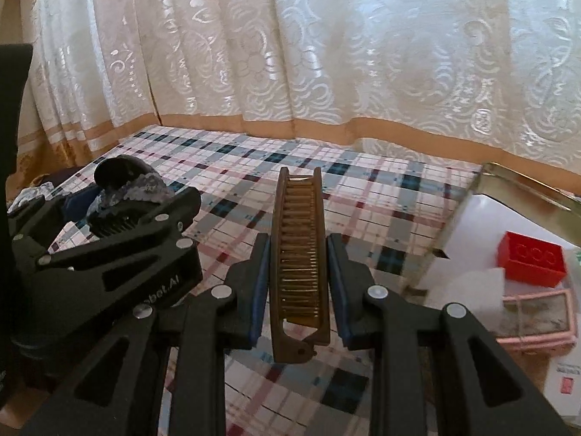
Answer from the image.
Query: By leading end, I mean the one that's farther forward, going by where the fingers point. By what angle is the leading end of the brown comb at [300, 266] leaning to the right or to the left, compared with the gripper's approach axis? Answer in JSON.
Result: {"direction": "none", "degrees": 0}
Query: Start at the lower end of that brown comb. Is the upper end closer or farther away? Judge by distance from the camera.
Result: farther away
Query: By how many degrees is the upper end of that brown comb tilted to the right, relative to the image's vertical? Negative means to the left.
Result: -1
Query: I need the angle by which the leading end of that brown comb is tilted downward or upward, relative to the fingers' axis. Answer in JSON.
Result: {"direction": "up", "degrees": 32}
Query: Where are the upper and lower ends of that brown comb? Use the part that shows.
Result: [298, 167] and [301, 363]
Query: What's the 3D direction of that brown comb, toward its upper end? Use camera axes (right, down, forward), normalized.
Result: [0.01, -0.83, 0.56]
